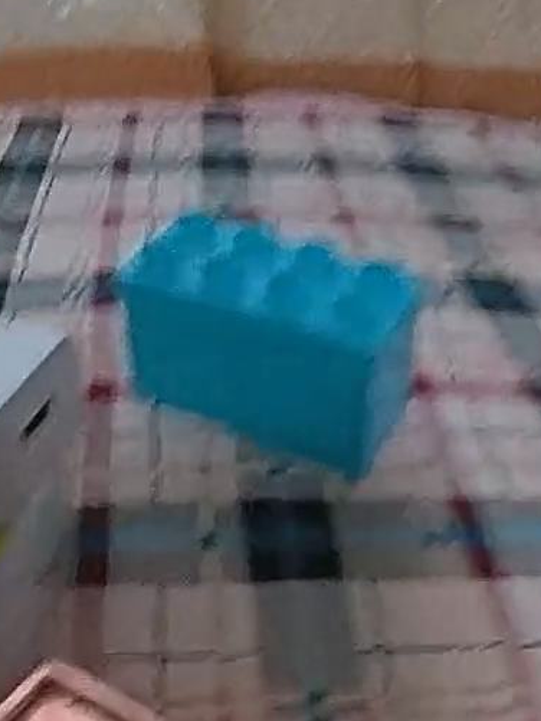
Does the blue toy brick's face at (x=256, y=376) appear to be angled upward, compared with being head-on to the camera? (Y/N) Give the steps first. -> Normal (right, down, forward): (-0.44, 0.51, -0.74)
Result: N
